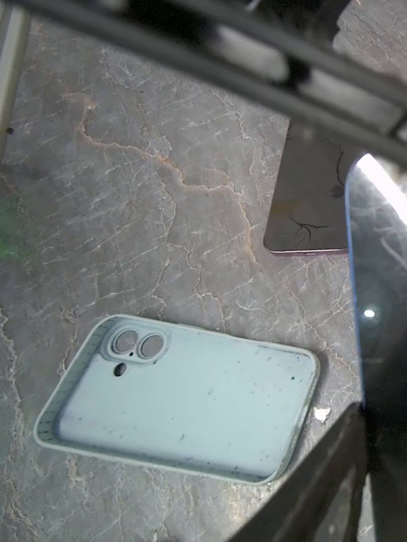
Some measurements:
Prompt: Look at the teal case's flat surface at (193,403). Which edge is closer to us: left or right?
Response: right

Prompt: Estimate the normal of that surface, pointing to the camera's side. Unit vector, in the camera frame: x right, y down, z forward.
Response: (-0.52, -0.37, -0.77)

